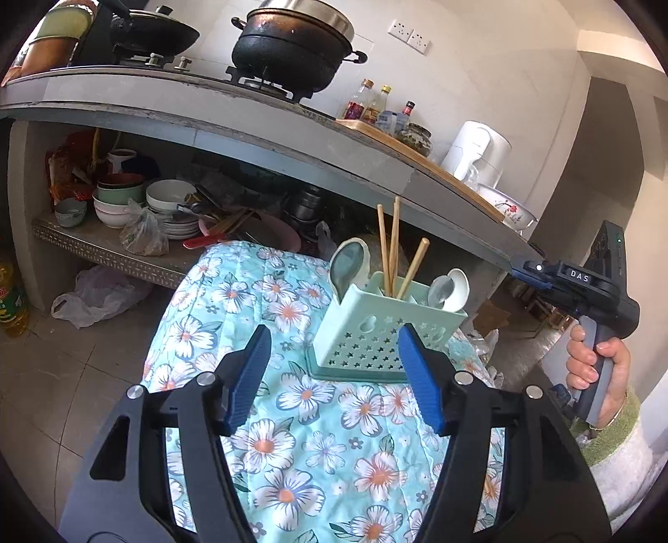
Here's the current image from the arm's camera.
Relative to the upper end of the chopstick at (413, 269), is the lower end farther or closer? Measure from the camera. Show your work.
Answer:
Ends: lower (398, 299); upper (426, 238)
Axis, upper to lower (right, down, forward): [-0.07, 0.63, 0.78]
Result: Farther
